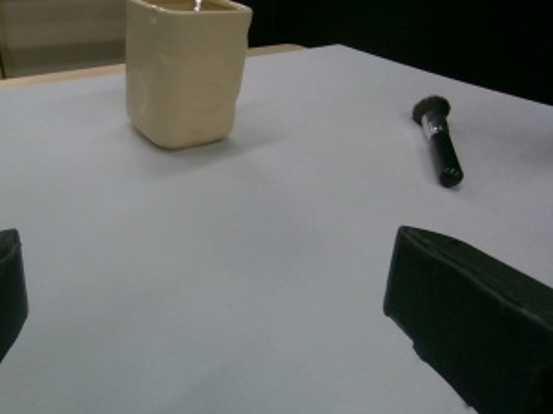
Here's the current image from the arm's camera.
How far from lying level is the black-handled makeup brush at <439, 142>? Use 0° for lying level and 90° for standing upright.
2°

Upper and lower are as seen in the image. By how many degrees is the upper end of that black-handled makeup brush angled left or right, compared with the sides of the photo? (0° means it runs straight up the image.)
17° left

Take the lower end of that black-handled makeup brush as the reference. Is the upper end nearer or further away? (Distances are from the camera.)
further away

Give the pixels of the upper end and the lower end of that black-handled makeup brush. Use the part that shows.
<426, 97> and <453, 186>

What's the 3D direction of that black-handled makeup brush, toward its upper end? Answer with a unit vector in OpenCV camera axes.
[0.17, -0.55, 0.82]

